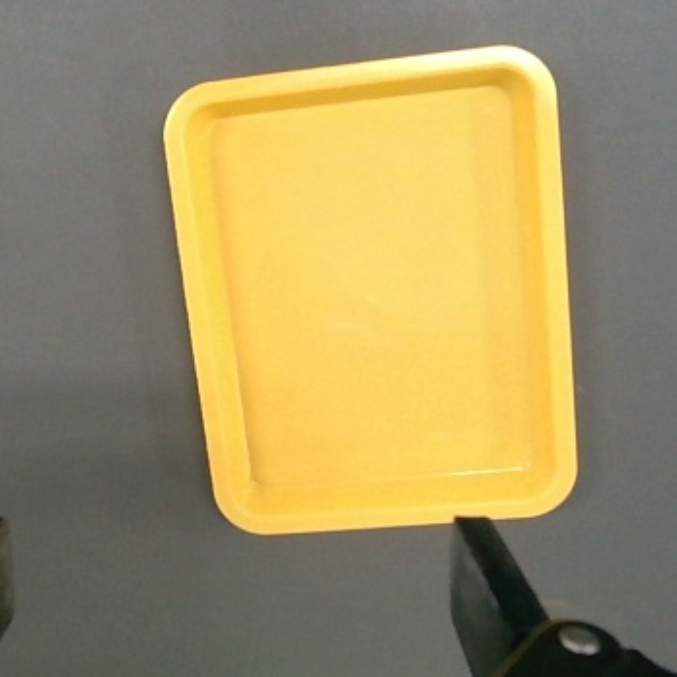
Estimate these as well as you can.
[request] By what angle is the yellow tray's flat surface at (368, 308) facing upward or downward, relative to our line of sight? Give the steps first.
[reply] Normal (right, down, forward): [0.00, 0.26, -0.97]
Result: Downward by 13 degrees.
